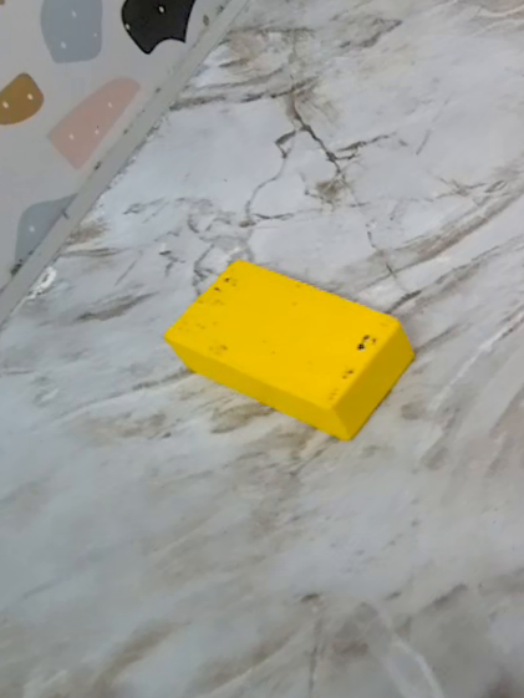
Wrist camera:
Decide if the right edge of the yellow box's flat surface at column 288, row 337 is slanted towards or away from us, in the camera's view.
towards us
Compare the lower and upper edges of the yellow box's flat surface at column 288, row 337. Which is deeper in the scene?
the upper edge
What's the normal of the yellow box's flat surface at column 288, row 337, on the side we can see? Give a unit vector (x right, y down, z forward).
(-0.44, -0.59, -0.68)
